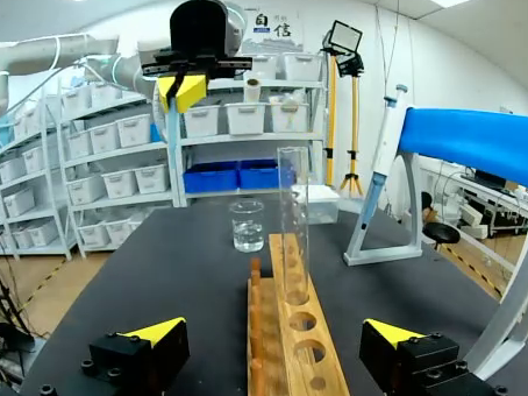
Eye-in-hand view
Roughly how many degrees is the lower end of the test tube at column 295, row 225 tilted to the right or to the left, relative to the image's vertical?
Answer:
0 deg
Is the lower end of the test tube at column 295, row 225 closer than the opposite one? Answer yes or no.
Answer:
no
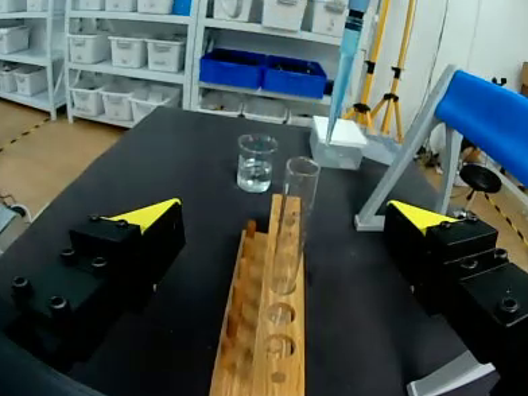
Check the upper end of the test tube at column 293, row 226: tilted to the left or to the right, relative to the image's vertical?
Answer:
to the right
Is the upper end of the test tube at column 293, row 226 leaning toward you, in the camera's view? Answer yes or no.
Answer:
yes
